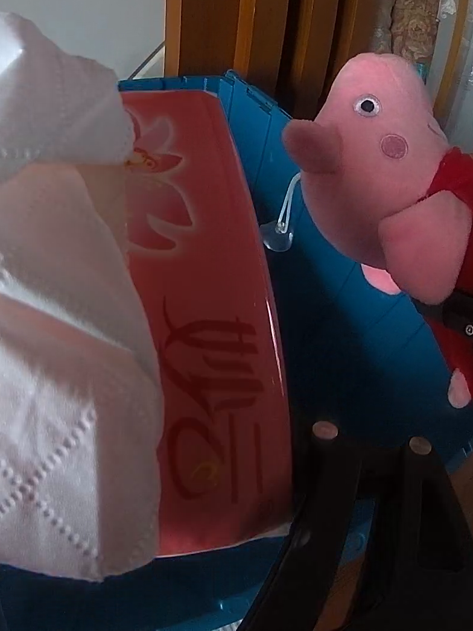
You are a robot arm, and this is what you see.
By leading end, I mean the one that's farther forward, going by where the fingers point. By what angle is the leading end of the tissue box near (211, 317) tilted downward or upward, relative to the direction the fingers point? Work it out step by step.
Ends: upper (165, 83); lower (227, 551)
Axis, lower to upper (right, down, forward): [-0.16, -0.94, 0.29]
Fingers: [-0.35, -0.41, 0.84]
Result: 47° up
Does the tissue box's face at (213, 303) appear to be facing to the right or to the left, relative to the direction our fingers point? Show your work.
Normal (right, down, forward): [0.23, -0.32, -0.92]
Fingers: [-0.35, -0.41, 0.84]
Result: left
